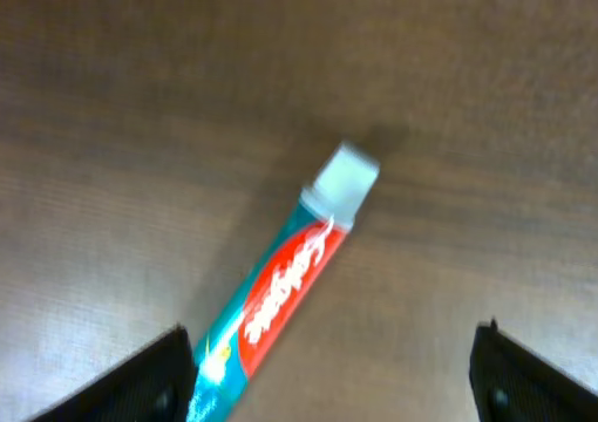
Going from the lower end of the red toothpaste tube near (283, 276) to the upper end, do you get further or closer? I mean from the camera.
closer

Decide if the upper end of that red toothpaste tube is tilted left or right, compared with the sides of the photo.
right

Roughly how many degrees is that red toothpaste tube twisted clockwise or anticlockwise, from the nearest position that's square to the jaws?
clockwise by 34 deg

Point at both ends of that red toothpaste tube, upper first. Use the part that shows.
(365, 155) and (186, 419)

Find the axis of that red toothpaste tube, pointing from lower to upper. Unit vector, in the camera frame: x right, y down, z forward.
x=0.54, y=-0.81, z=-0.22

